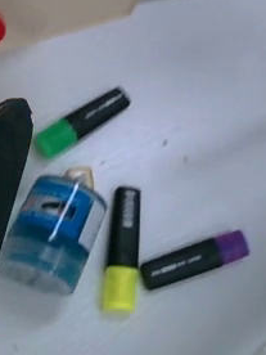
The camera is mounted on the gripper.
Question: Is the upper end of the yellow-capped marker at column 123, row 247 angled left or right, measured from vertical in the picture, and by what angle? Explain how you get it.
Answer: Ends: upper column 127, row 187; lower column 119, row 312
Result: 4° right

